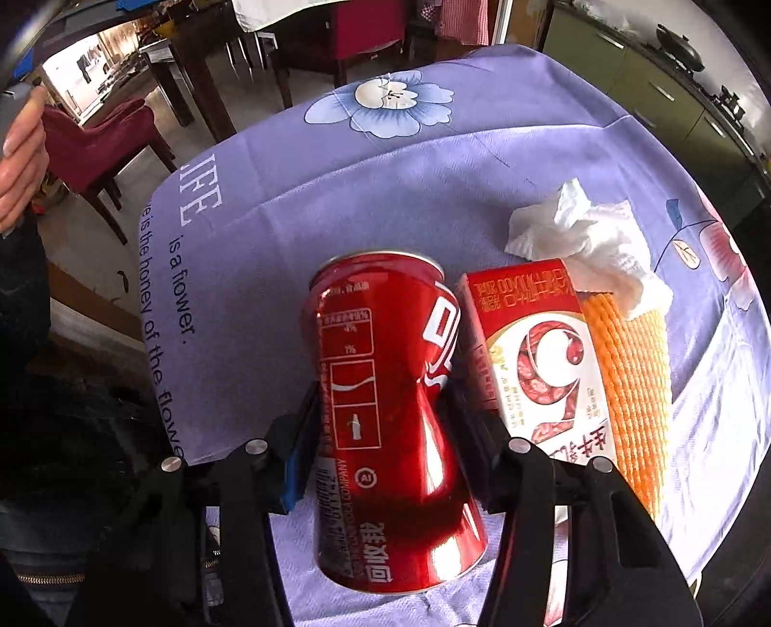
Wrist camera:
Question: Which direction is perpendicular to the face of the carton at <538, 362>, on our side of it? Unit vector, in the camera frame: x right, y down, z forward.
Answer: [0.01, -0.31, -0.95]

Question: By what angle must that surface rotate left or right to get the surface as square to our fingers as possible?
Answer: 0°

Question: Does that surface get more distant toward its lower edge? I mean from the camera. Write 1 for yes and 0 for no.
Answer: 0

